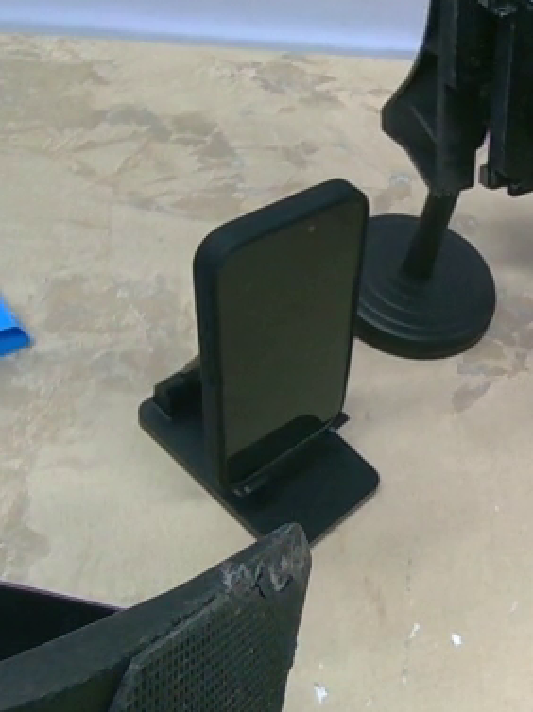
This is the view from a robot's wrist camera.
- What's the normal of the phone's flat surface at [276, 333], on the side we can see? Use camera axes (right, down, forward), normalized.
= [0.64, 0.58, -0.50]
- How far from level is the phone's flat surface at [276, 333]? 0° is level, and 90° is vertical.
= 83°
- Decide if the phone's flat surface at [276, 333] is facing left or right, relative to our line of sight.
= right
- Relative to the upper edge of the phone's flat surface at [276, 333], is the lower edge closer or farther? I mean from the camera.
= farther
